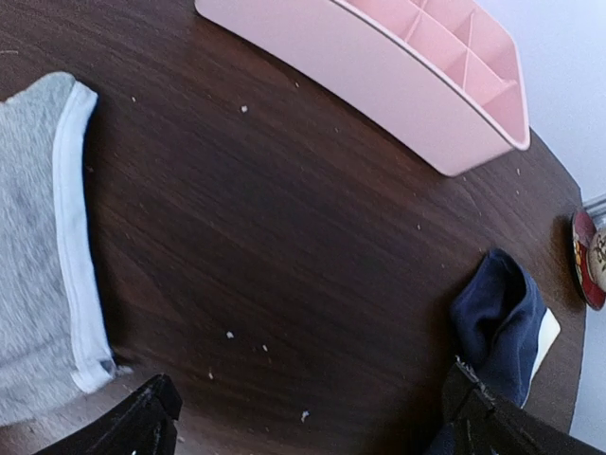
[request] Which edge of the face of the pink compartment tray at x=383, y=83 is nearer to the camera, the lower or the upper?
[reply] The upper edge.
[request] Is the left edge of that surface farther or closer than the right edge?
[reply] Farther.
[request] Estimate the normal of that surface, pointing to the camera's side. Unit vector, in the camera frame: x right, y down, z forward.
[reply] (-0.45, 0.83, -0.33)
